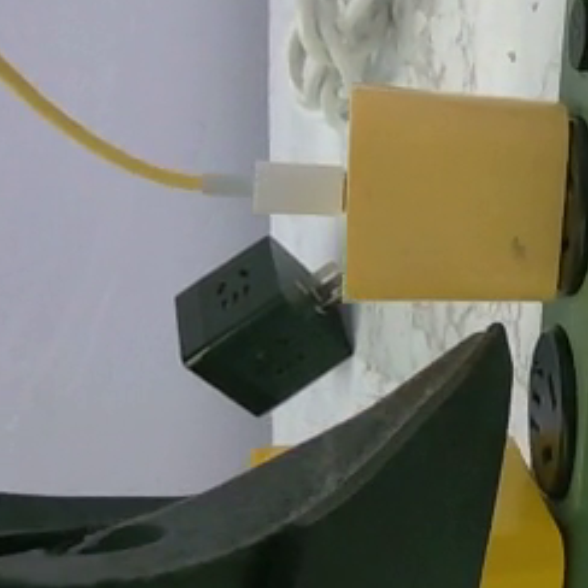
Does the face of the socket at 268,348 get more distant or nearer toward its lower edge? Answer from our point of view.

More distant.

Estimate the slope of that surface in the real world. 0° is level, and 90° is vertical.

86°.

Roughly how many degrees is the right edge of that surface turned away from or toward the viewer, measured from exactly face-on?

Away by 14°.

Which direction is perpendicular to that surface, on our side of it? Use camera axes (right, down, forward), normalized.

x=0.21, y=0.54, z=-0.81

